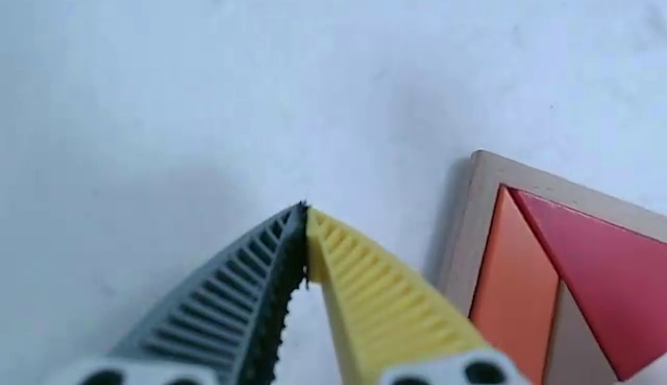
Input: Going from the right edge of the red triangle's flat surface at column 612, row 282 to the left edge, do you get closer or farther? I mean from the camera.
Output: Closer.
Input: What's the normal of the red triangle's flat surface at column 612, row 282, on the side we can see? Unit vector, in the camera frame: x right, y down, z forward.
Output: [0.11, -0.18, -0.98]
